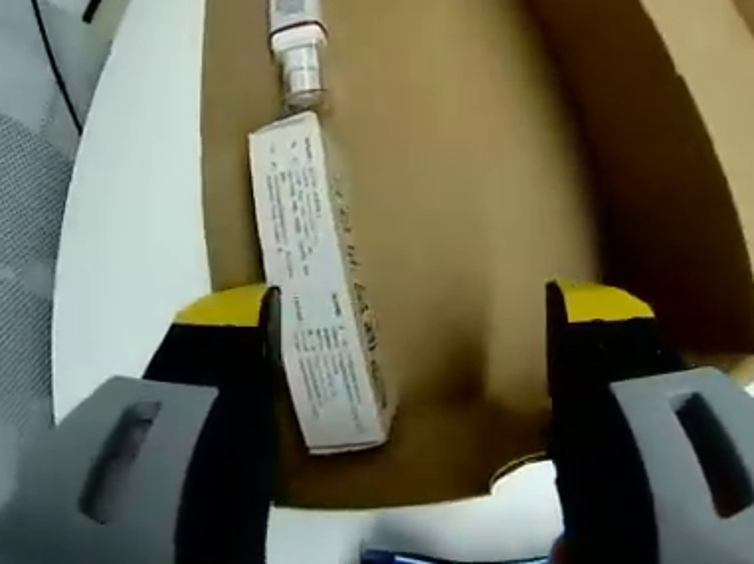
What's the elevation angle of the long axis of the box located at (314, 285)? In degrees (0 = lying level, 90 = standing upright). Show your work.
Ends: lower (357, 449); upper (286, 115)
Axis, upper to lower (right, down, forward): x=0.22, y=0.98, z=-0.03
Up: x=-0.17, y=-0.01, z=-0.99
Result: 1°
